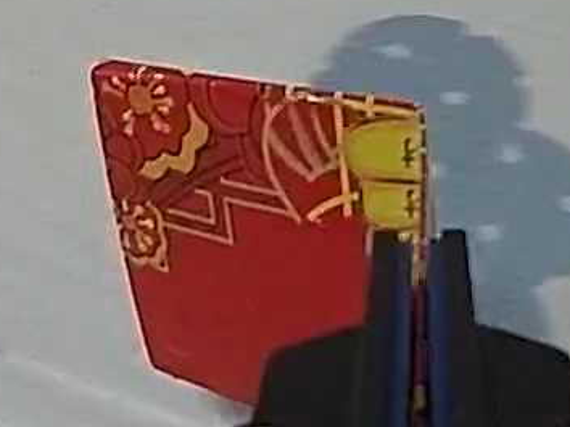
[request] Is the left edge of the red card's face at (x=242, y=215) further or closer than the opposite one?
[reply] Further.
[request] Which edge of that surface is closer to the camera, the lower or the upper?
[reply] Upper.
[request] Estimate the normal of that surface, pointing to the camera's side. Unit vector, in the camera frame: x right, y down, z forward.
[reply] (-0.58, 0.43, -0.69)
